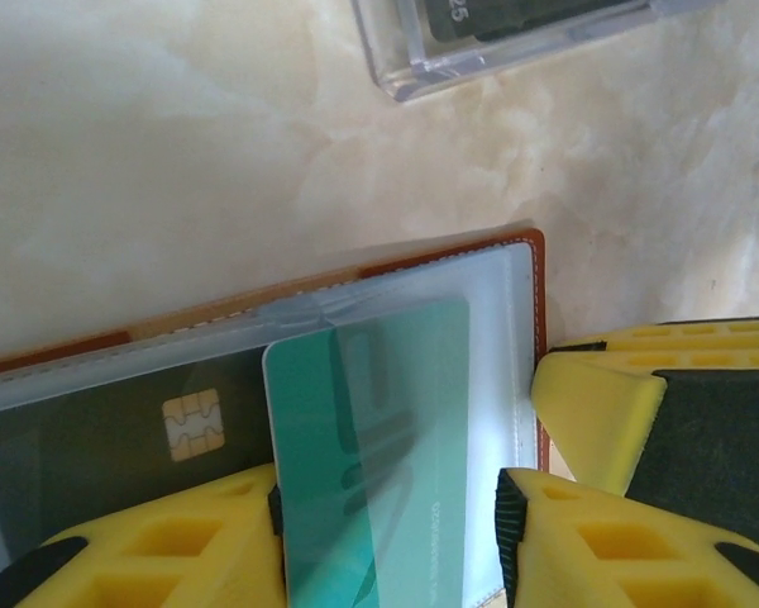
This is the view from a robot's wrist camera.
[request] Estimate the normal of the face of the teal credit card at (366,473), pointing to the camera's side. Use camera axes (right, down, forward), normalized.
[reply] [0.68, 0.11, -0.73]
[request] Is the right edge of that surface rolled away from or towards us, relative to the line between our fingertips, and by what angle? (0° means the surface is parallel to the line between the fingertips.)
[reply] Away by 45°.
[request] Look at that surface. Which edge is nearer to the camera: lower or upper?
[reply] Upper.
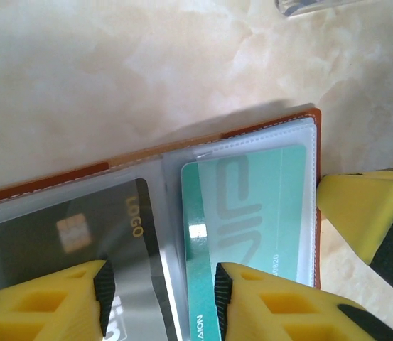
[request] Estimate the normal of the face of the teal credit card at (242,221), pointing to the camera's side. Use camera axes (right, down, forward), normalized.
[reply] [0.52, 0.18, -0.83]
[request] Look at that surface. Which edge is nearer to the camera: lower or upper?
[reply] Upper.
